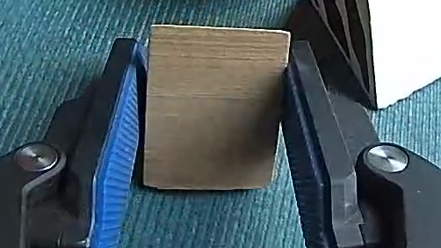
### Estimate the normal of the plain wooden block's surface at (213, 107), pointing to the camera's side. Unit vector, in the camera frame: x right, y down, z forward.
x=0.07, y=0.43, z=-0.90

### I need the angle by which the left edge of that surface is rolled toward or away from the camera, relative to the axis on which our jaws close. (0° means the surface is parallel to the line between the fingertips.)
Toward the camera by 2 degrees

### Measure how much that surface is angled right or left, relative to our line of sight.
Right by 4 degrees

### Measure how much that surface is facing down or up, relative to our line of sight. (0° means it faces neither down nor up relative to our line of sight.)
Down by 24 degrees

